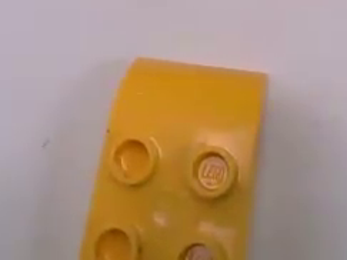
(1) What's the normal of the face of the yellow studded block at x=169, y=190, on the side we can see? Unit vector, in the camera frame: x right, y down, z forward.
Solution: (-0.16, -0.10, -0.98)
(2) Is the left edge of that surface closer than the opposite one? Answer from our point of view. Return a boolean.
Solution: False
